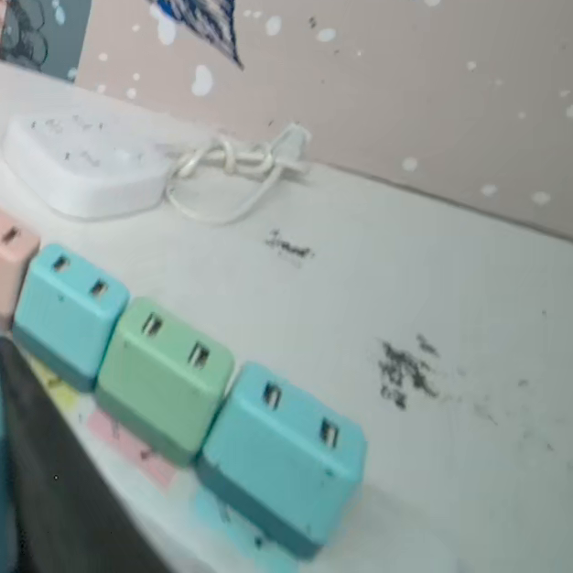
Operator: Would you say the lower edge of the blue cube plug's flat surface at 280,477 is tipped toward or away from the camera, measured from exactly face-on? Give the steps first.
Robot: Normal (right, down, forward): (-0.22, 0.47, -0.86)
Result: away from the camera
